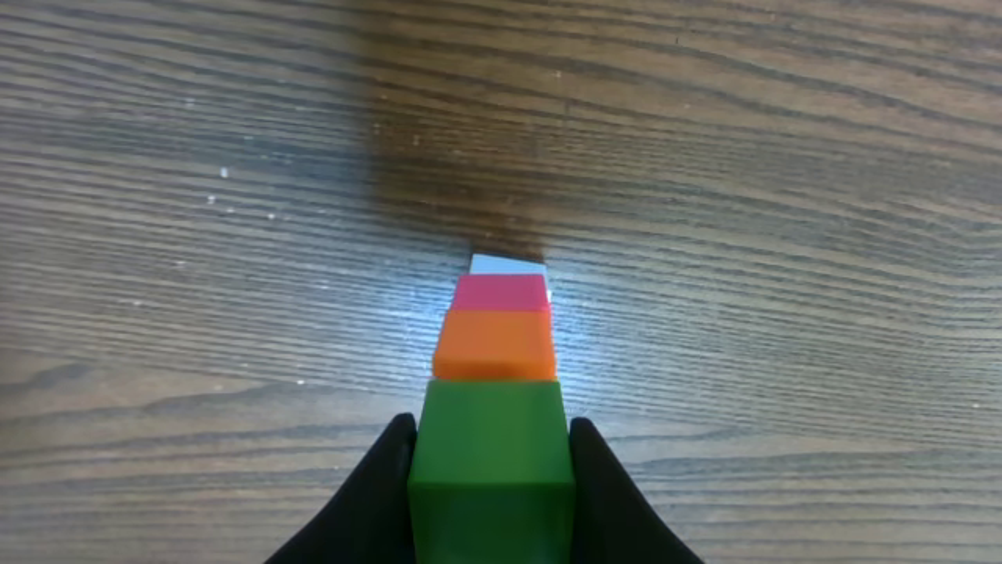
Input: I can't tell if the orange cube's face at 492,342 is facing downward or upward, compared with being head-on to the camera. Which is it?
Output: Up
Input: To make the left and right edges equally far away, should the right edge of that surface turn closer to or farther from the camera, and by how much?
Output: Turn it 1 deg closer to the camera
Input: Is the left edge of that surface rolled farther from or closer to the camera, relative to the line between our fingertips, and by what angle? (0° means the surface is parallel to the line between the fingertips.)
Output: 0 deg
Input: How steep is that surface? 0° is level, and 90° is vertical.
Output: 86 deg
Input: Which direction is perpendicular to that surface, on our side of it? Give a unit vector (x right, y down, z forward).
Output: (0.02, -0.92, -0.40)
